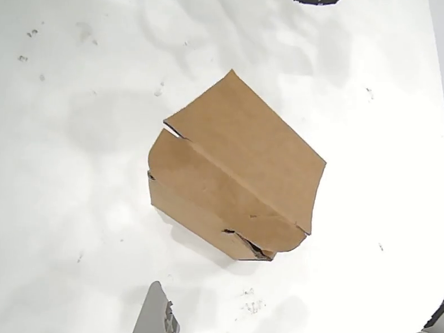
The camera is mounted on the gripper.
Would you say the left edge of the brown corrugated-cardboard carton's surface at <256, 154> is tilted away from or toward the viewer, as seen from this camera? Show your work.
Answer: Normal (right, down, forward): [0.31, -0.40, -0.86]
Result: Toward
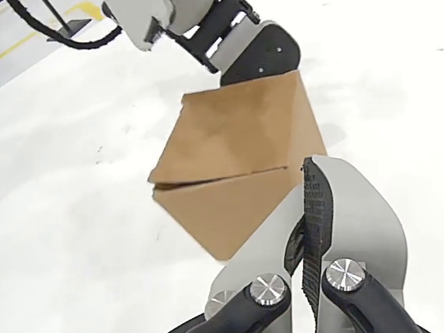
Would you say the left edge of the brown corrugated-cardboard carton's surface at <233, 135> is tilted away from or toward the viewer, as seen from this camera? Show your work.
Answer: Normal (right, down, forward): [-0.42, -0.65, -0.64]
Result: Away
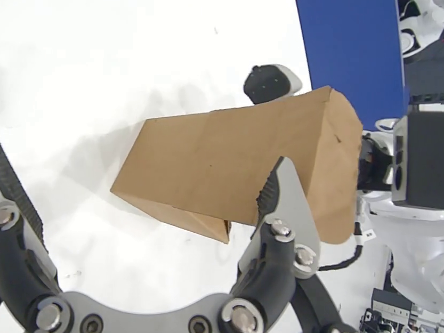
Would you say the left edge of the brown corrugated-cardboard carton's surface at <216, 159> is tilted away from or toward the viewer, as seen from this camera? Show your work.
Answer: Normal (right, down, forward): [-0.48, -0.46, -0.75]
Result: Away
